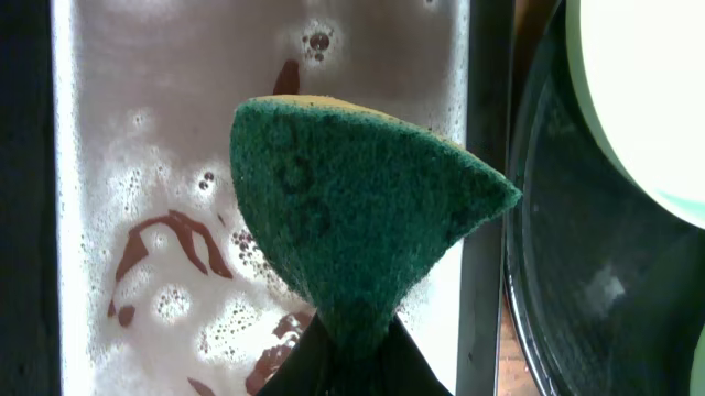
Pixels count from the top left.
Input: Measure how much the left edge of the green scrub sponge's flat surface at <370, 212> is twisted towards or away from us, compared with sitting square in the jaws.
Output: 1° towards us
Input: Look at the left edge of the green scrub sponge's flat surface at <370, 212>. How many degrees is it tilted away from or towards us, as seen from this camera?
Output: 4° towards us
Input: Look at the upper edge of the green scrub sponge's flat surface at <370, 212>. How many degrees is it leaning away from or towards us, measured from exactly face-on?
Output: 8° towards us
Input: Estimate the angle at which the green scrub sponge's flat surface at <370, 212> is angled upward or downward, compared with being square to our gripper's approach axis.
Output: 21° upward
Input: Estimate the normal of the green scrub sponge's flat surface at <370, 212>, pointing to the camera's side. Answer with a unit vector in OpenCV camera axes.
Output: (0.02, 0.09, -1.00)
